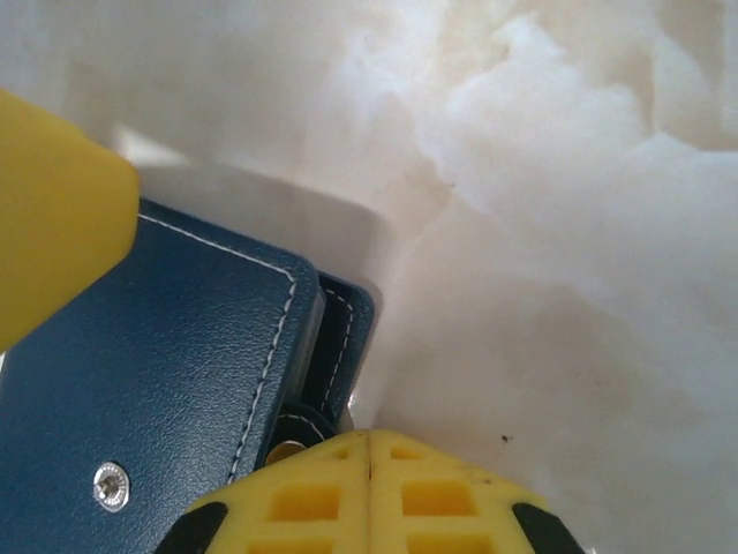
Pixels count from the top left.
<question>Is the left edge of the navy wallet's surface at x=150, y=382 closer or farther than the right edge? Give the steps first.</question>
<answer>Normal (right, down, forward): x=-0.28, y=0.05, z=-0.96
Result: Farther.</answer>
